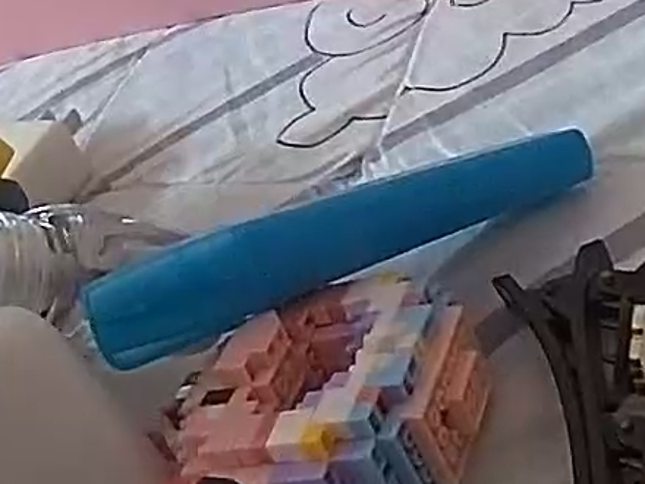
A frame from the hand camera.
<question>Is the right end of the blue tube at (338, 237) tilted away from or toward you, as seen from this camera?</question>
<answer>Away.</answer>
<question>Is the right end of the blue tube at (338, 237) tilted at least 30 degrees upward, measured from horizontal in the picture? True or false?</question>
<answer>False.</answer>
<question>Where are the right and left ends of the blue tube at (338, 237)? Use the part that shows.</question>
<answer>(589, 147) and (91, 332)</answer>
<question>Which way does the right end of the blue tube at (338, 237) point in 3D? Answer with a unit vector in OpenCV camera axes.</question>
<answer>[0.91, -0.34, 0.23]</answer>
